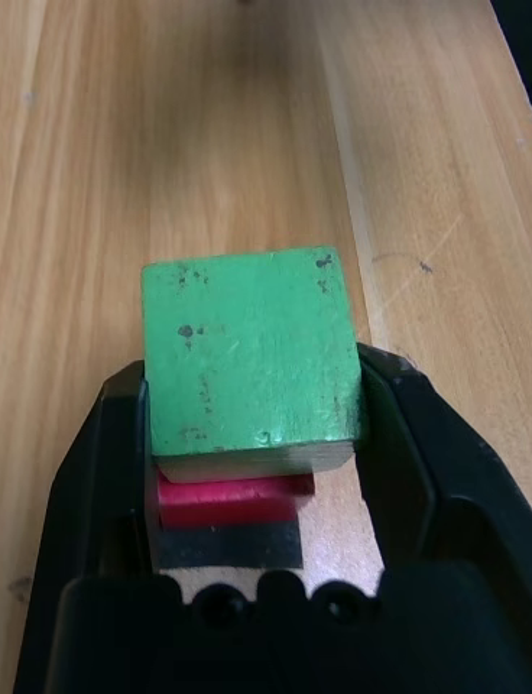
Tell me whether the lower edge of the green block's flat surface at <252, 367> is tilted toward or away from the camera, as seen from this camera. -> Toward the camera.
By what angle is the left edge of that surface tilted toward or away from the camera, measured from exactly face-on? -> Toward the camera by 2 degrees.
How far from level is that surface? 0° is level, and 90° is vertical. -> 9 degrees.
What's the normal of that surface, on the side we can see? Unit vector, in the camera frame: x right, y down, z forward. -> (0.05, -0.34, -0.94)
